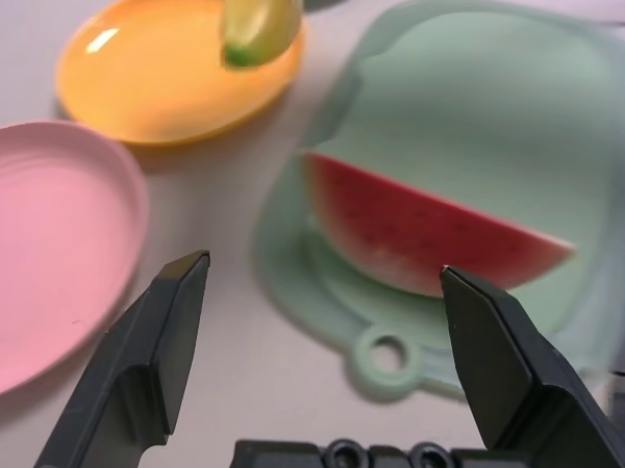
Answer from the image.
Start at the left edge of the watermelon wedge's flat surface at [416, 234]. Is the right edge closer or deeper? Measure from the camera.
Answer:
closer
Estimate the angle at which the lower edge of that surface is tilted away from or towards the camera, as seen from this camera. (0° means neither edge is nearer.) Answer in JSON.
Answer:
{"direction": "away", "degrees": 34}
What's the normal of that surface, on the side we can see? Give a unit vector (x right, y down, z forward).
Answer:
(-0.39, 0.54, -0.74)
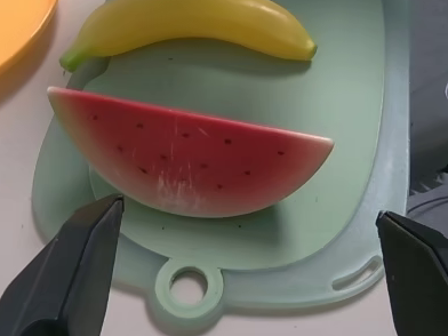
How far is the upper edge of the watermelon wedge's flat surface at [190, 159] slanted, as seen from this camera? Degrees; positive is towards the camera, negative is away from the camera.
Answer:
37
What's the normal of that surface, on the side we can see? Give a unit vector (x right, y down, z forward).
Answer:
(-0.17, 0.60, -0.79)
